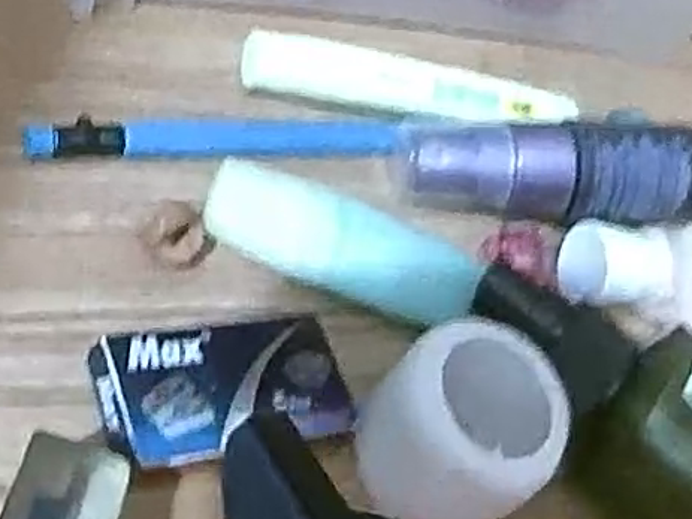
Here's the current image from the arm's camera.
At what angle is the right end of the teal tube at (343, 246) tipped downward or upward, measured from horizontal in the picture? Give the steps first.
Ends: right (474, 304); left (210, 189)
Result: 24° downward
